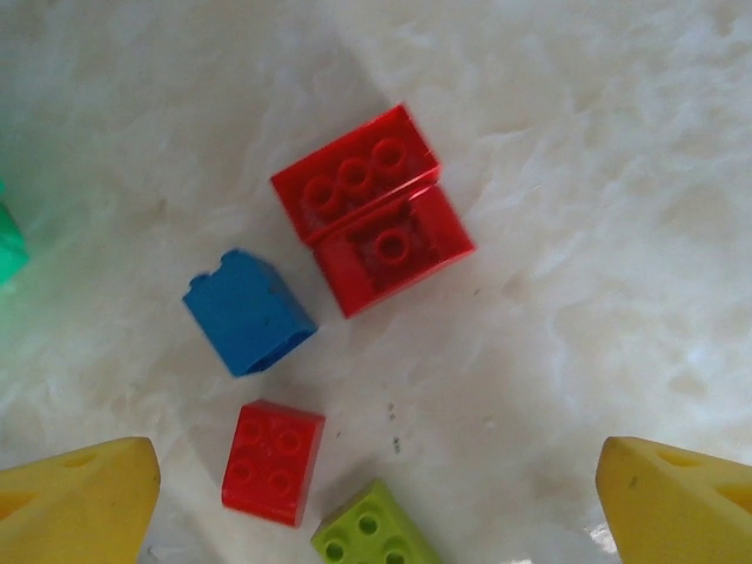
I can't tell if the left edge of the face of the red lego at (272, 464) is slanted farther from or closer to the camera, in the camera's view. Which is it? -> Farther from the camera
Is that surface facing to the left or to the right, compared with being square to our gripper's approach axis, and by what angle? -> 5° to the left
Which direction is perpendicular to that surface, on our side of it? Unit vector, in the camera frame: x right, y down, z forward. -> x=-0.07, y=-0.12, z=-0.99
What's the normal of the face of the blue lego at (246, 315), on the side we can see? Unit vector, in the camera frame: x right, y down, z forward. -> x=-0.09, y=-0.11, z=-0.99
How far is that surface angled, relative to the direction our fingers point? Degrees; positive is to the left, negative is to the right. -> 6
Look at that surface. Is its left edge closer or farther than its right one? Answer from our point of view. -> Farther
